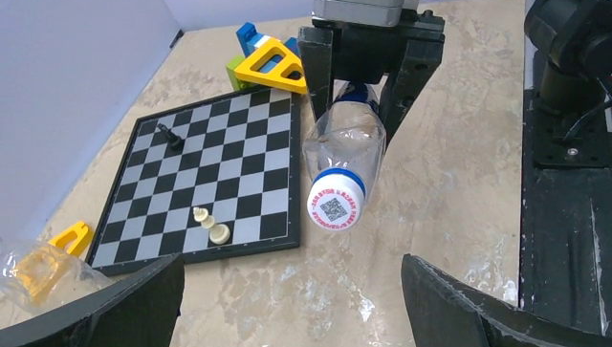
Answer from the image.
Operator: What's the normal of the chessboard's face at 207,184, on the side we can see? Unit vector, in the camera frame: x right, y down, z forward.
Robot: (-0.30, -0.61, -0.74)
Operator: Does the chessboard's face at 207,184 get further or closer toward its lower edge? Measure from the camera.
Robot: Closer
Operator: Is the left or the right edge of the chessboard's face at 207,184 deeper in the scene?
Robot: Left
